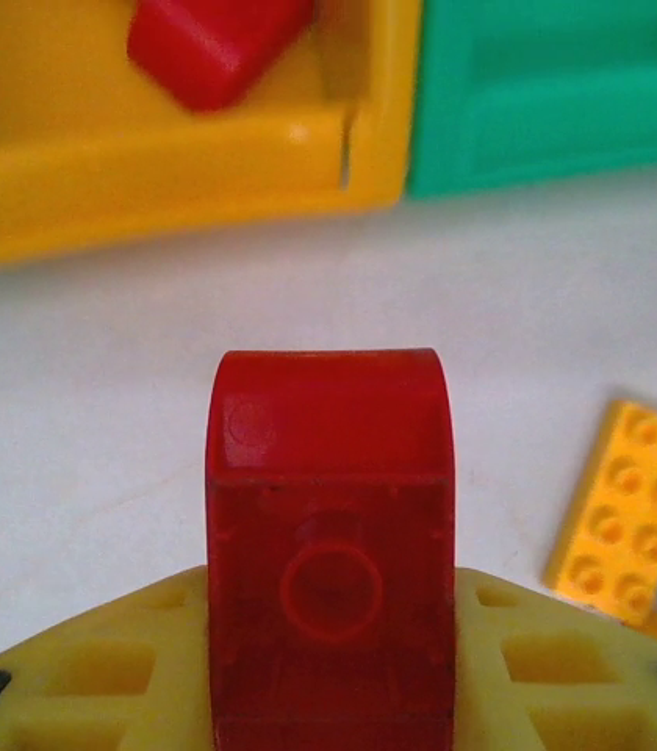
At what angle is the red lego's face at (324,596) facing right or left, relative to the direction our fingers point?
right by 4 deg

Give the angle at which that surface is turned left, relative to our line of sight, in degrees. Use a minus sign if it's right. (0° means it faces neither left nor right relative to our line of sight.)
-3

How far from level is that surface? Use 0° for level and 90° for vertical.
4 deg

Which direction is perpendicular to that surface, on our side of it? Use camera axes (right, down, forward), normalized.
[0.05, 0.00, -1.00]

